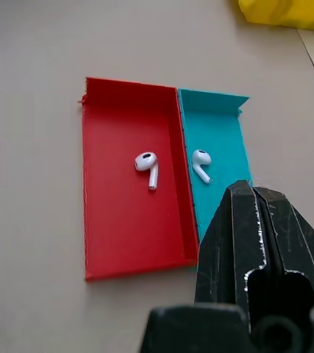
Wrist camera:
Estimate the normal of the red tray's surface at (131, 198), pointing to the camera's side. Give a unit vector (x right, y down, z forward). x=0.20, y=-0.39, z=-0.90
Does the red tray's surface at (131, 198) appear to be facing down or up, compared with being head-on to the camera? up
